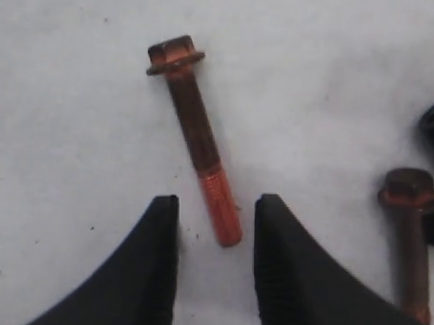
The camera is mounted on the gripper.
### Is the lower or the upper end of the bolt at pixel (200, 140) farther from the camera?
The lower end

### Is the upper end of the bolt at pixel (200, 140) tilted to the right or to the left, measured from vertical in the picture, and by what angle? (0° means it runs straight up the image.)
To the left by 18°

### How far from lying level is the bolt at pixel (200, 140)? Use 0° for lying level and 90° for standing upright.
3°

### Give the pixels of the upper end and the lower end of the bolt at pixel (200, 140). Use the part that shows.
(168, 40) and (233, 246)

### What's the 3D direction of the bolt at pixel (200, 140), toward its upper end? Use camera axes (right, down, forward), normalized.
[-0.28, -0.90, -0.33]

